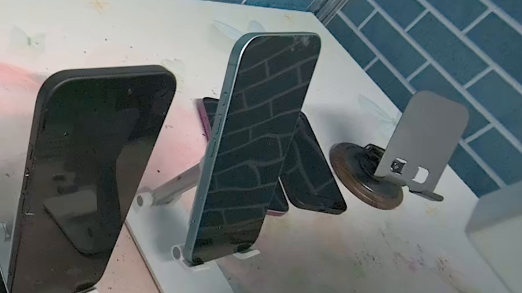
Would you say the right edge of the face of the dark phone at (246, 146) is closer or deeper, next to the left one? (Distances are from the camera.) deeper
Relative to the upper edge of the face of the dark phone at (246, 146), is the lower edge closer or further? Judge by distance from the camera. further
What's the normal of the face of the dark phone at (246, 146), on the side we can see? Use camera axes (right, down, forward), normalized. x=0.74, y=0.36, z=-0.57
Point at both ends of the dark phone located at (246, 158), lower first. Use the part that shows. (212, 269) and (286, 31)
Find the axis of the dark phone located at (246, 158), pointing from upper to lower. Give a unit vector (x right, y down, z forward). x=-0.25, y=0.93, z=0.27
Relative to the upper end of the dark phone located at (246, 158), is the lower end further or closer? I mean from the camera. further
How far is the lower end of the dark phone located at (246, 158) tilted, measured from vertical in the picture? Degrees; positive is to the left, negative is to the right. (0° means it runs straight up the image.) 17
